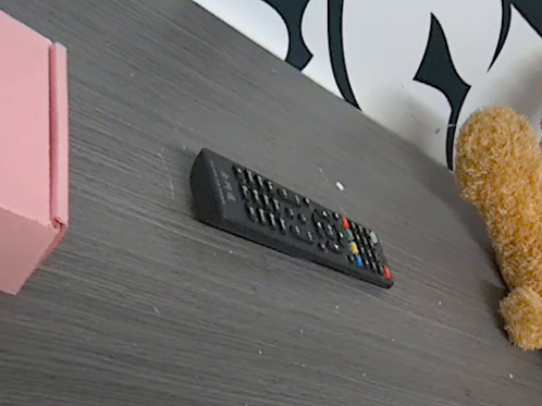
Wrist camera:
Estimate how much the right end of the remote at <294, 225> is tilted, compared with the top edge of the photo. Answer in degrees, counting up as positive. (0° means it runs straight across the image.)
-24
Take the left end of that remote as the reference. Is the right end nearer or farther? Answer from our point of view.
farther
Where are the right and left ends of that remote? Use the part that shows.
<397, 271> and <189, 178>
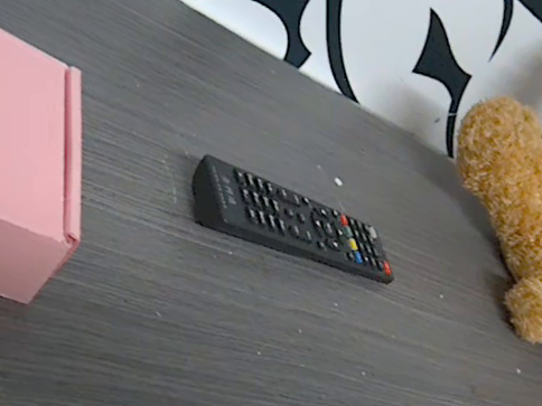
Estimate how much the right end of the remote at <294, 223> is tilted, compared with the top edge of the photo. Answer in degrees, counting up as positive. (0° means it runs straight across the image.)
-22
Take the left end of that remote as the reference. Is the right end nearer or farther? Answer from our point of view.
farther
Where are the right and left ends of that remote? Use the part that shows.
<398, 264> and <191, 182>
